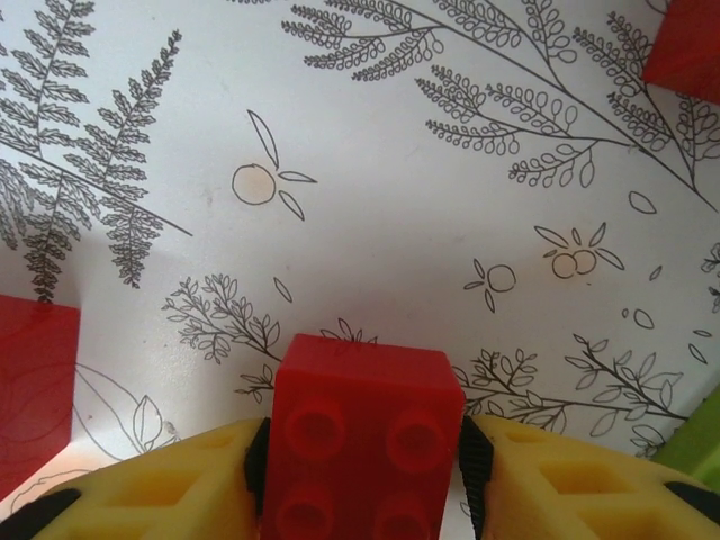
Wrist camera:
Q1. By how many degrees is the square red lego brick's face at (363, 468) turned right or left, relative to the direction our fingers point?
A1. 3° left

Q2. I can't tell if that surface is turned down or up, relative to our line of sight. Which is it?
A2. Down

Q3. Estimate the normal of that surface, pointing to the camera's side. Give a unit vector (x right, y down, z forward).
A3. [-0.05, 0.14, -0.99]

